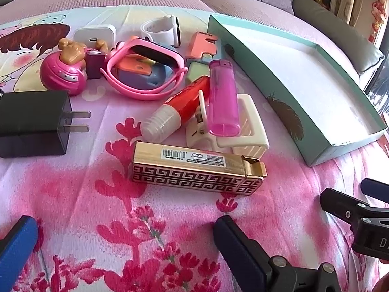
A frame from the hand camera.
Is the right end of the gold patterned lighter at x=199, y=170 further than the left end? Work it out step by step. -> Ends: right x=266, y=181; left x=132, y=159
Axis, left to right (right, down, forward): x=0.96, y=0.16, z=0.22
Result: Yes
